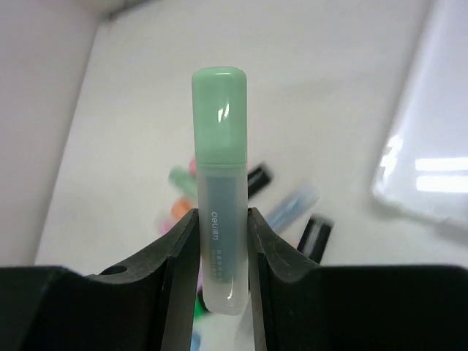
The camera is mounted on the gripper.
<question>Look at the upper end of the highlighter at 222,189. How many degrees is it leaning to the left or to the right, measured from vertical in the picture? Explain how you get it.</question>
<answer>Ends: upper 220,67; lower 224,315
Result: 1° left</answer>
